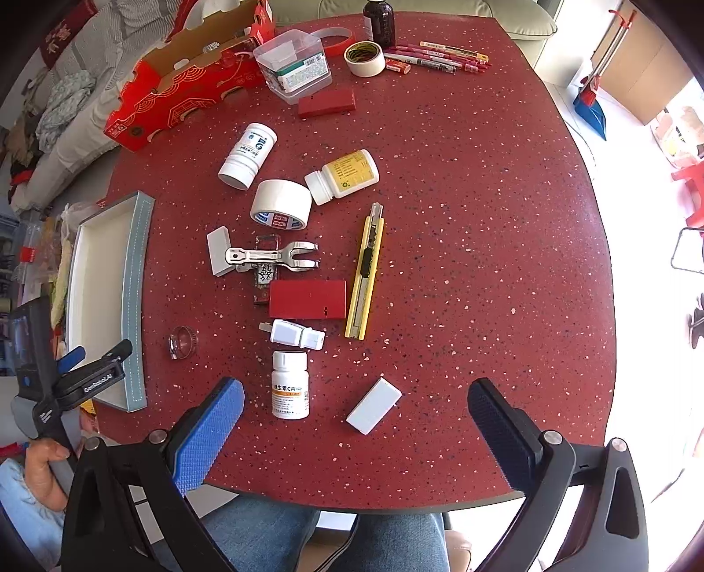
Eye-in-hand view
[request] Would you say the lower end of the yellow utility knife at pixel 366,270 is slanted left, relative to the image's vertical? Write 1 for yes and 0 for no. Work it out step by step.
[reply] Ends: lower 354,338; upper 378,202
Result: 1
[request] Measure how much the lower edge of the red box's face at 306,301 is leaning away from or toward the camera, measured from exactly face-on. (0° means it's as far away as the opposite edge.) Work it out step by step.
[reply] Normal (right, down, forward): (0.02, -0.11, -0.99)
Result: toward by 3°
